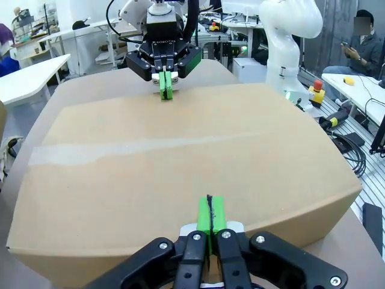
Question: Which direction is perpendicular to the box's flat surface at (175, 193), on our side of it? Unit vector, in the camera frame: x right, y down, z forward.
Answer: (-0.01, -0.75, -0.66)

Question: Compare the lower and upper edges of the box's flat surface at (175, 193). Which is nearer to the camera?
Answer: Lower.

